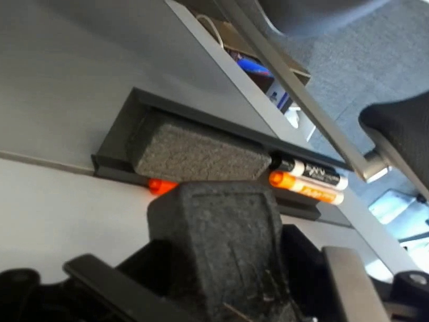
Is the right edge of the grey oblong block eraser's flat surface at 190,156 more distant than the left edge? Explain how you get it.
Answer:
Normal (right, down, forward): (0.37, 0.61, -0.70)
Result: yes
